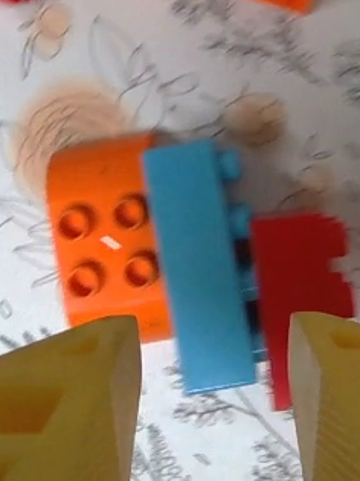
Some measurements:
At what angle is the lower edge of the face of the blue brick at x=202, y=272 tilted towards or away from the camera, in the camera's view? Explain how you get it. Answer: Normal (right, down, forward): [-0.19, 0.12, -0.98]
Result: Away from the camera by 10°.
